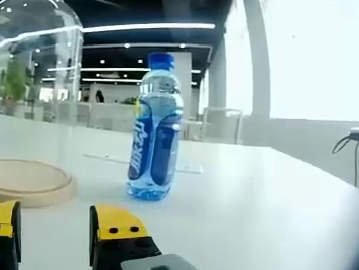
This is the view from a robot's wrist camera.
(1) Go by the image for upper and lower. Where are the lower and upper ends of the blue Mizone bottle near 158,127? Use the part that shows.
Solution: 146,200 and 161,52
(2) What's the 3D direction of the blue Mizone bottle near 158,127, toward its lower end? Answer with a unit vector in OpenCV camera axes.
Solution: [-0.10, 0.99, 0.05]
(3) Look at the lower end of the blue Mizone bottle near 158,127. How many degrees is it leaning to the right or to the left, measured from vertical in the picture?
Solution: 6 degrees left.
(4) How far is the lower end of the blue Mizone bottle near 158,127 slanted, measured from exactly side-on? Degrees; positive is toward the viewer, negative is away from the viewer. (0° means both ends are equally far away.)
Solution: -2
